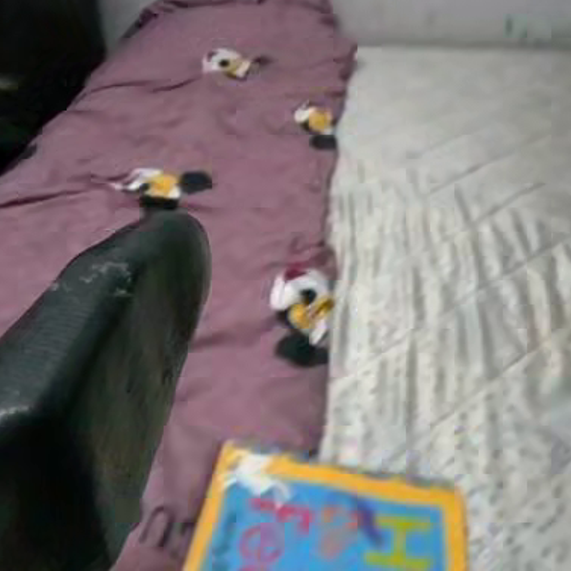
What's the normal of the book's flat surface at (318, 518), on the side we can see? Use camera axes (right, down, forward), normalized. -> x=0.12, y=-0.73, z=-0.67
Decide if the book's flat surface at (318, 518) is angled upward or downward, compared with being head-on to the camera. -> up
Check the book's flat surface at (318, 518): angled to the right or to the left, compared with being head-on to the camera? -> right
